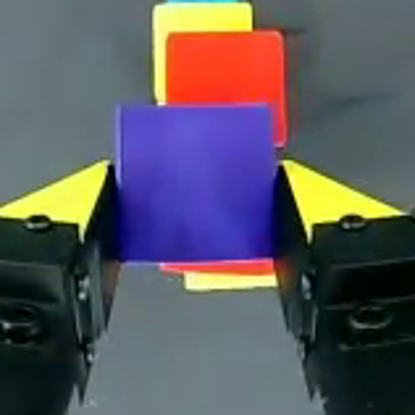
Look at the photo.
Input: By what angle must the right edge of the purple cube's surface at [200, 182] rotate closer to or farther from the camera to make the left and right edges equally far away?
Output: turn it closer to the camera by 2 degrees
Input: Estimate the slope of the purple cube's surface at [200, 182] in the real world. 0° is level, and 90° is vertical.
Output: 7 degrees
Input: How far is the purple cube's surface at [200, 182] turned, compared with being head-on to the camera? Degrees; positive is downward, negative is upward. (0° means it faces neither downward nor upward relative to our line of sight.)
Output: 1
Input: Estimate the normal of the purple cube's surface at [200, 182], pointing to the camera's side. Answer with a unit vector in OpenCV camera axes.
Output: (0.04, 0.07, -1.00)
